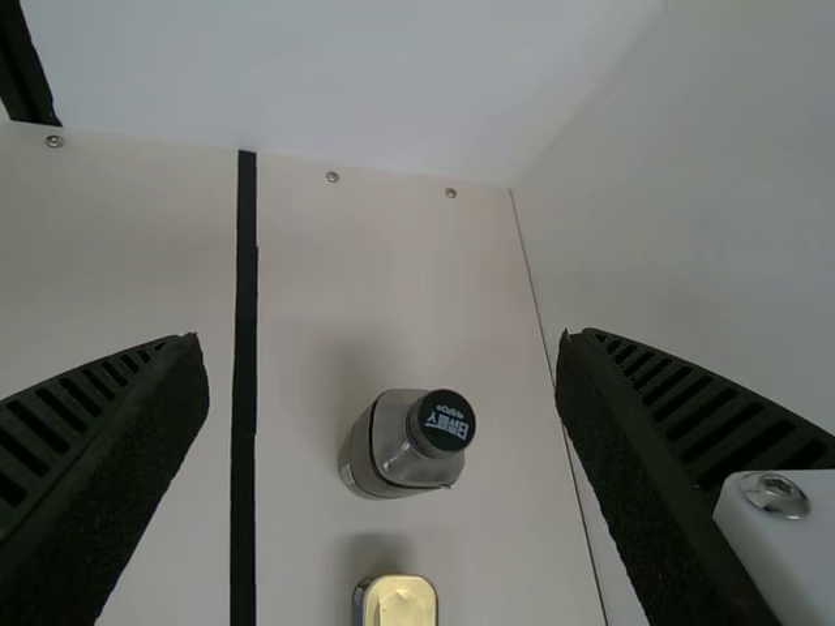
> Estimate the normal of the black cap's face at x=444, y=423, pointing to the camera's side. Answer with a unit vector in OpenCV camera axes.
(0.33, -0.38, -0.86)
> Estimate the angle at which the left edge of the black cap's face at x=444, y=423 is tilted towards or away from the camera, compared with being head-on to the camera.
22° towards the camera
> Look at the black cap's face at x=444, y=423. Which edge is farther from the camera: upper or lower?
The upper edge
